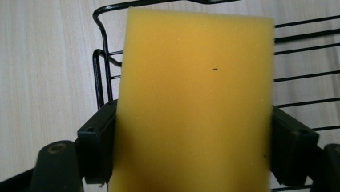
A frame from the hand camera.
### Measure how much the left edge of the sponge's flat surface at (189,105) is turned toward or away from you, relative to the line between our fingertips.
0°

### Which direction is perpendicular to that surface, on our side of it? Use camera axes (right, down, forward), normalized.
[0.00, -0.01, -1.00]

